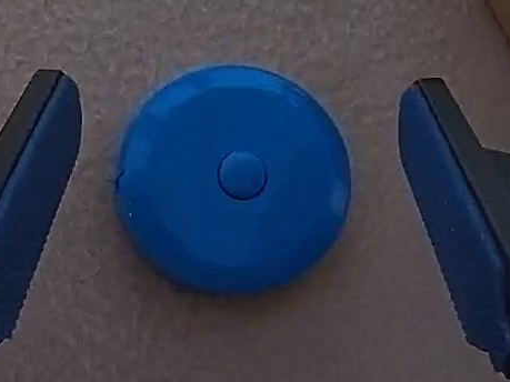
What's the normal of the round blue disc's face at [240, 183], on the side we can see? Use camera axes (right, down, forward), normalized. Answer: [0.27, -0.09, -0.96]
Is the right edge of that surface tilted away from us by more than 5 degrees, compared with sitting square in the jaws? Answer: Yes.
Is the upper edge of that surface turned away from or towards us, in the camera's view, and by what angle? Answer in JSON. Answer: {"direction": "away", "degrees": 6}
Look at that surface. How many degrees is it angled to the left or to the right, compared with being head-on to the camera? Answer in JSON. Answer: {"direction": "right", "degrees": 15}
